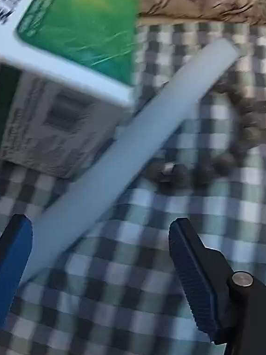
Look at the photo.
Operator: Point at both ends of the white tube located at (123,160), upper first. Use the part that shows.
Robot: (227,39) and (14,276)
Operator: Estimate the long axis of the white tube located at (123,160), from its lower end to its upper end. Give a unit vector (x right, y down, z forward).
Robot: [0.64, -0.74, 0.21]
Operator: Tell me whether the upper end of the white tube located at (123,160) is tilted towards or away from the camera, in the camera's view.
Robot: away
